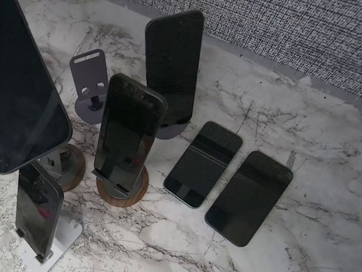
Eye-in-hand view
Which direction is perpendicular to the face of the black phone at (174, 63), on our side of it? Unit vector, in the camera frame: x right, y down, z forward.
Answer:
(0.22, 0.61, -0.76)
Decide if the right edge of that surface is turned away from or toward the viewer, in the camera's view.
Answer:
away
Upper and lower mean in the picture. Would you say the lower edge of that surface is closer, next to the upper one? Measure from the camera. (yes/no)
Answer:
no
